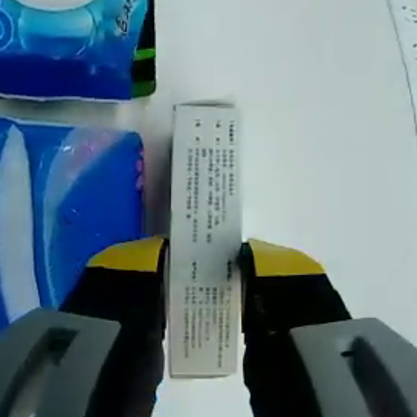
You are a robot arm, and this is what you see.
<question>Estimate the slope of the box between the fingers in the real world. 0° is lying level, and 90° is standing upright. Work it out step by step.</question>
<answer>Ends: upper x=211, y=105; lower x=198, y=378
Axis, lower to upper (right, down, forward): (0.04, -1.00, 0.03)
Up: (0.27, 0.09, -0.96)
Result: 6°</answer>
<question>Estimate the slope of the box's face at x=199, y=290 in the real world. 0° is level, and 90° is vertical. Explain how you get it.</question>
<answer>Normal (right, down, forward): (0.18, -0.07, -0.98)
Up: (0.27, 0.09, -0.96)
Result: 11°</answer>
